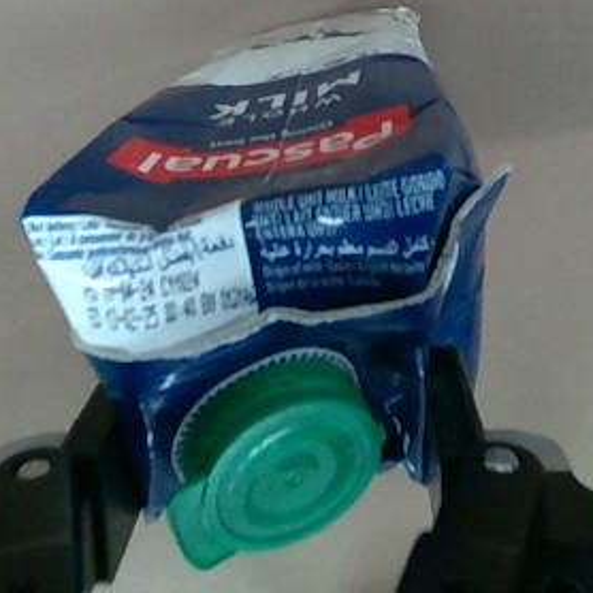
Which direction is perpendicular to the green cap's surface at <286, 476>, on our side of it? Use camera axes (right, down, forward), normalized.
x=0.25, y=0.56, z=-0.79

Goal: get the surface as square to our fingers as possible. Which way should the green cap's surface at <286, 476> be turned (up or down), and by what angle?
Turn it up by 15 degrees

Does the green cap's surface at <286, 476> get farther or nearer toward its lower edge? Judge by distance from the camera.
Farther

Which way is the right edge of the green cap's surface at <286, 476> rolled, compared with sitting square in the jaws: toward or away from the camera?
Away from the camera

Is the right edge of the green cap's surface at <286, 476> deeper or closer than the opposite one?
Deeper

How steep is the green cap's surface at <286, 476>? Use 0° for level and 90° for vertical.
23 degrees

